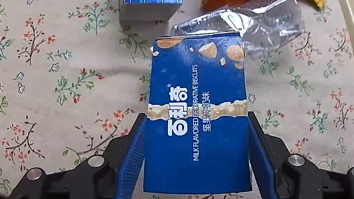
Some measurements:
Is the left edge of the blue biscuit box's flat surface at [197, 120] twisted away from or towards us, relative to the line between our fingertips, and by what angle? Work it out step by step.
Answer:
Normal (right, down, forward): x=-0.16, y=-0.23, z=-0.96
Line between the fingertips: x=1.00, y=0.01, z=-0.07
Result: 5° away.
